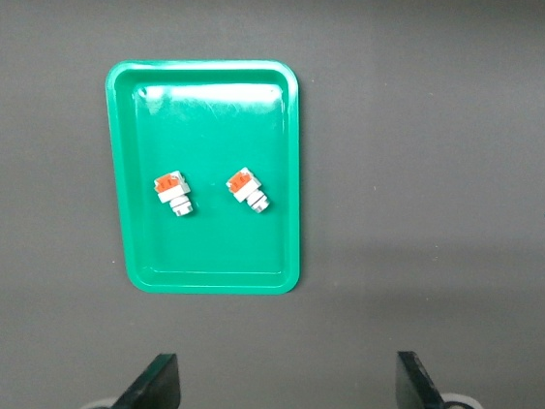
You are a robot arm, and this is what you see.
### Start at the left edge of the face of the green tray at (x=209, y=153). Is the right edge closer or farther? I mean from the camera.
closer

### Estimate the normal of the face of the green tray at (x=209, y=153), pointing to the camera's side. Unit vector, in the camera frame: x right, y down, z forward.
[-0.13, 0.15, -0.98]

